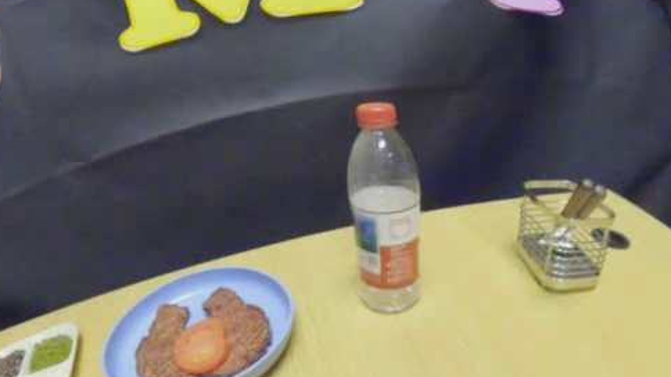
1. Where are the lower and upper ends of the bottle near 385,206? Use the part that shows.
391,312 and 372,102
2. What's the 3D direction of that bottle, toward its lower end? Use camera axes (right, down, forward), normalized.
[0.11, 0.96, 0.25]
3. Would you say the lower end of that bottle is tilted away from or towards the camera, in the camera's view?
away from the camera
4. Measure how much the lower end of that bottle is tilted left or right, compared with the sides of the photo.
5 deg right
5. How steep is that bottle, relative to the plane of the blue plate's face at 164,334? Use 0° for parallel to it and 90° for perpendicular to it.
81 deg
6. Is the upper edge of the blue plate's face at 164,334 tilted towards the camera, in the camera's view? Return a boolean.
false
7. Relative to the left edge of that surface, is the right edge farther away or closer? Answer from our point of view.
closer
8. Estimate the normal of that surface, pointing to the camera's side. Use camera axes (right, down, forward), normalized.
[-0.14, -0.91, -0.40]
